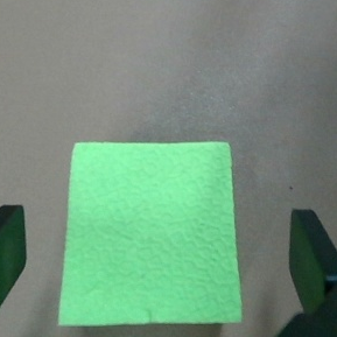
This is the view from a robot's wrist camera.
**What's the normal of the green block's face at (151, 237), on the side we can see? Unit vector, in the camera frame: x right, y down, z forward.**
[-0.03, -0.25, -0.97]

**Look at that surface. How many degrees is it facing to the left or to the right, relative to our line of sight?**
to the left by 4 degrees

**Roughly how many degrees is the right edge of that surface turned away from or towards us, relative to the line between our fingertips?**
away from us by 1 degree

